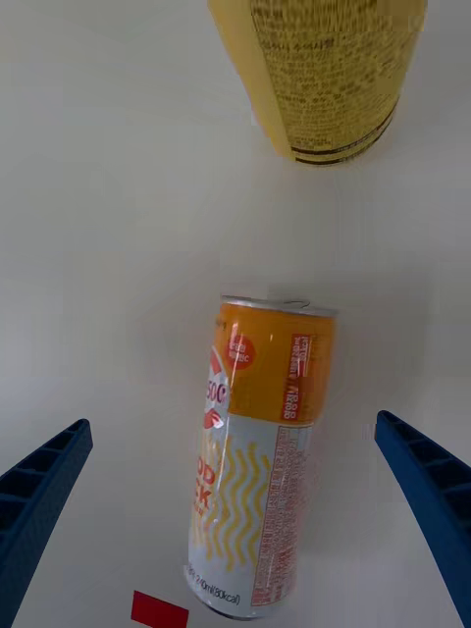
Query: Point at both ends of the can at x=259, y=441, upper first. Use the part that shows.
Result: x=278, y=299 and x=236, y=619
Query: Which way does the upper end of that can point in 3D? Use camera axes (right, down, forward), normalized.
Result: (0.12, -0.99, -0.08)
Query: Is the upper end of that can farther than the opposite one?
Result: No.
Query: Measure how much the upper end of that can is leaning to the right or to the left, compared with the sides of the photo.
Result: 7 deg right.
